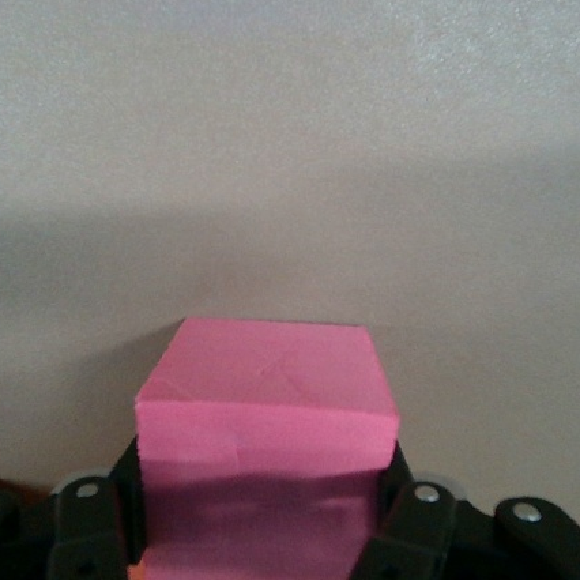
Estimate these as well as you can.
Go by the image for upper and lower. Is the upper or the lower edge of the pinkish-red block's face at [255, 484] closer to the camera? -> upper
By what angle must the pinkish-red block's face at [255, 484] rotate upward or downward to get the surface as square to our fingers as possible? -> turn it up by 10°
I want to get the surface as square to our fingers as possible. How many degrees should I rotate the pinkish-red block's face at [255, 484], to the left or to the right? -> 0°
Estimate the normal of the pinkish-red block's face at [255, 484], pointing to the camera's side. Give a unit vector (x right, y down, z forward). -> [-0.01, 0.31, -0.95]
